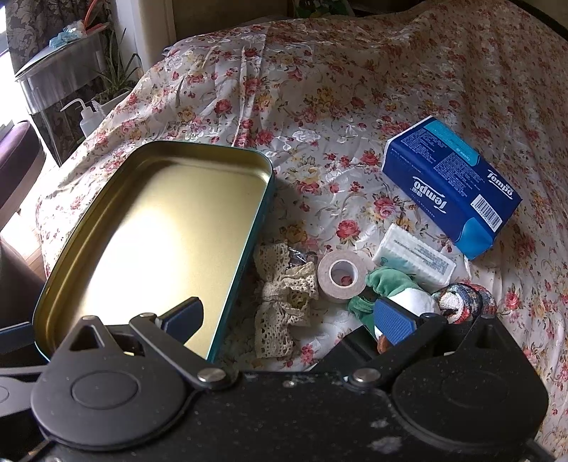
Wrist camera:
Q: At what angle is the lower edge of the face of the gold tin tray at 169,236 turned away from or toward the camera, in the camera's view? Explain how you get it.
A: Normal (right, down, forward): x=0.01, y=-0.54, z=-0.84
Result: Toward the camera by 34°.
